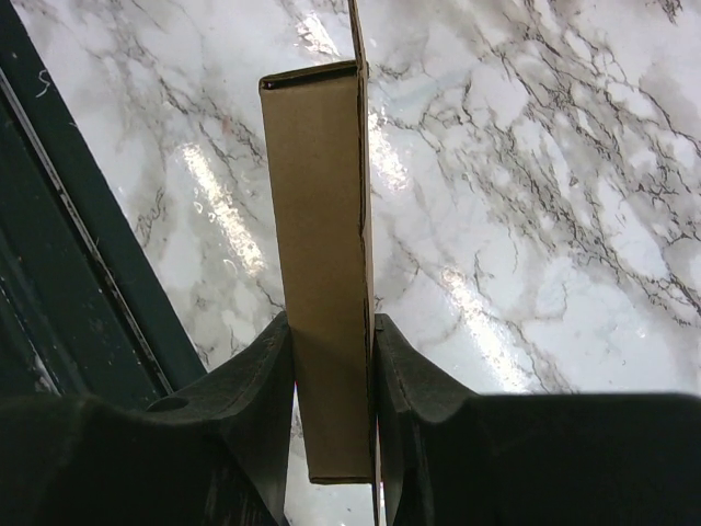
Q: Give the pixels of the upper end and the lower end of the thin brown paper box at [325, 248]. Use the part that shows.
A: [311, 1] and [339, 484]
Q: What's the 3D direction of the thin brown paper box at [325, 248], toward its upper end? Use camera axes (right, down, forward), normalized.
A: x=-0.03, y=-0.93, z=-0.35
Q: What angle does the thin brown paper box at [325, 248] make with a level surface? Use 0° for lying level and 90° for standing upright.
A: 19°
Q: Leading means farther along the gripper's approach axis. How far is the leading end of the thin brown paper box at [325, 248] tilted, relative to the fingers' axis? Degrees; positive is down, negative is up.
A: -61
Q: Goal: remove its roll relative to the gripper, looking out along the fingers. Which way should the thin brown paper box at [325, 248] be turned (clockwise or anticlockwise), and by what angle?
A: Turn it 1° clockwise
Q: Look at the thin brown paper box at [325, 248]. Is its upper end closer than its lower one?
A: Yes
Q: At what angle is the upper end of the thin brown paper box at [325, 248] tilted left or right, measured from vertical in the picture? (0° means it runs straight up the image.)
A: 3° left
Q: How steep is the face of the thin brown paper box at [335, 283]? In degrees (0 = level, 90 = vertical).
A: 19°
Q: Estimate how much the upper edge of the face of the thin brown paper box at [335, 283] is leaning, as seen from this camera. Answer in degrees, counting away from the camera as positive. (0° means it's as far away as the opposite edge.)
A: -23
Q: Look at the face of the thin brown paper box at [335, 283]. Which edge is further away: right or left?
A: Left
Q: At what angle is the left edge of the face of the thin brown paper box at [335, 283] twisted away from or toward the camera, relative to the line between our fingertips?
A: 6° away
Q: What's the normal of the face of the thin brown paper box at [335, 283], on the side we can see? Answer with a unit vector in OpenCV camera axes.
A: x=-0.10, y=0.35, z=-0.93
